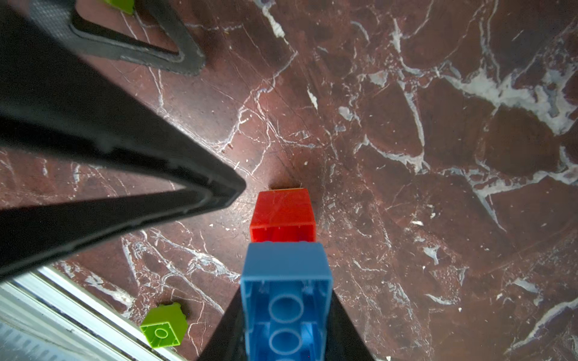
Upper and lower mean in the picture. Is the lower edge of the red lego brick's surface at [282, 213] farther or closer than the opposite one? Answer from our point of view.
closer
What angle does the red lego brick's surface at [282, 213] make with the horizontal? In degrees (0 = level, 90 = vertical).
90°
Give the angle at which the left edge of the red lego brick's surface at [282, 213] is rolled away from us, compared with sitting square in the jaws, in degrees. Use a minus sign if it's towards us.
3
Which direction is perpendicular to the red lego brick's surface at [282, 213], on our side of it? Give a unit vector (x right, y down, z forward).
x=-0.04, y=-0.93, z=-0.36
